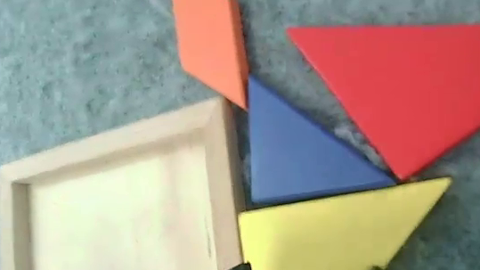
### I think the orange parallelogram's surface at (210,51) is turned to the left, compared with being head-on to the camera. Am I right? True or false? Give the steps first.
Normal (right, down, forward): (-0.51, -0.25, -0.82)
Result: True

